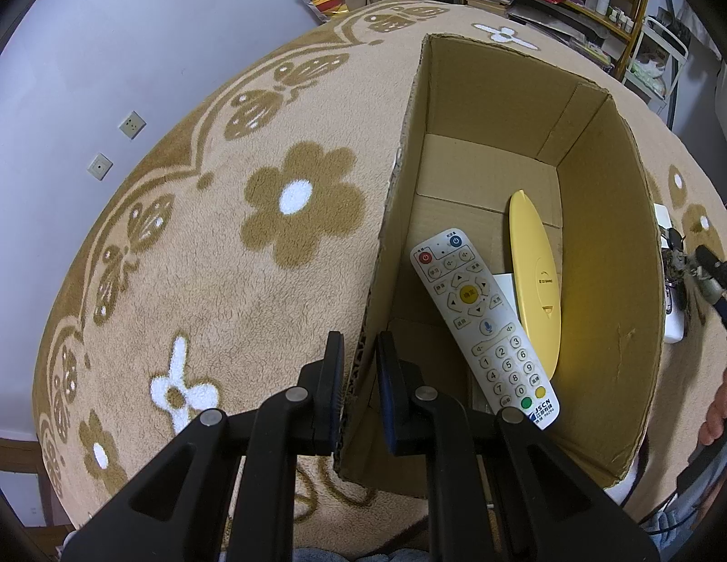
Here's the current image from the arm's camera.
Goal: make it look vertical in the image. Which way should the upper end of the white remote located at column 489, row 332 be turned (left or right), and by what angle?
turn it right by 31°
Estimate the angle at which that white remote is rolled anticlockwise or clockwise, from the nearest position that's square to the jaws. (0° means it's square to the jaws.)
anticlockwise by 34°
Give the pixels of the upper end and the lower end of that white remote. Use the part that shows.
column 428, row 237 and column 542, row 429
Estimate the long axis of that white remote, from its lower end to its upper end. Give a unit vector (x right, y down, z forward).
[-0.47, -0.82, 0.32]
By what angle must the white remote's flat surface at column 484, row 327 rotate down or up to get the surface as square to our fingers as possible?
turn it down by 37°
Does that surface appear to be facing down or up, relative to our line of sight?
up
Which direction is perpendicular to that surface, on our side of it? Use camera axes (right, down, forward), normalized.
[-0.09, -0.32, -0.94]
